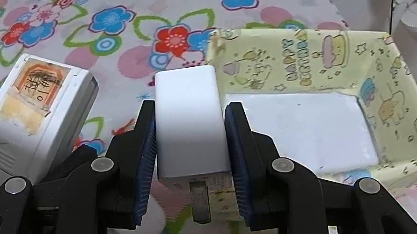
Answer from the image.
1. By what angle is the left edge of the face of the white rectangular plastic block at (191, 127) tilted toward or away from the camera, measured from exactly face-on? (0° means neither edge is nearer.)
Away by 6 deg.
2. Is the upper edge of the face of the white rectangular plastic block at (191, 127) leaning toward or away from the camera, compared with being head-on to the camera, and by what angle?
Away by 23 deg.
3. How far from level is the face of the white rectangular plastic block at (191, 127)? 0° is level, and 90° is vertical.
10 deg.
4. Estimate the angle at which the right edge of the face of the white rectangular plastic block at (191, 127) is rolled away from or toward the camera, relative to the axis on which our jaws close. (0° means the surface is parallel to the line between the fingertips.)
Toward by 5 deg.
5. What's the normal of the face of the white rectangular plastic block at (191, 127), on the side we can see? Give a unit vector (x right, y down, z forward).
(-0.04, -0.42, -0.91)
